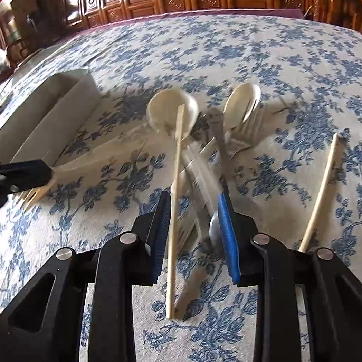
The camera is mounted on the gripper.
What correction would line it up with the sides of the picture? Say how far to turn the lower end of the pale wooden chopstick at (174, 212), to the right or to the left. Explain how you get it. Ends: lower (170, 319); upper (181, 104)
Result: turn it 3° to the right
